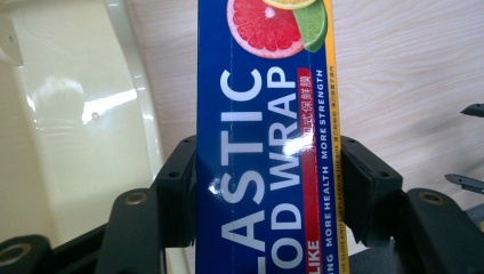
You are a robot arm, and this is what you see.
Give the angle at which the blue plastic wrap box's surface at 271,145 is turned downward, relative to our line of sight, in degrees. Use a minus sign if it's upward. -6
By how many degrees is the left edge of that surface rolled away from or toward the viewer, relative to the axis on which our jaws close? Toward by 3°
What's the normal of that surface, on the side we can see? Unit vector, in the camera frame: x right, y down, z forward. (0.05, -0.14, -0.99)
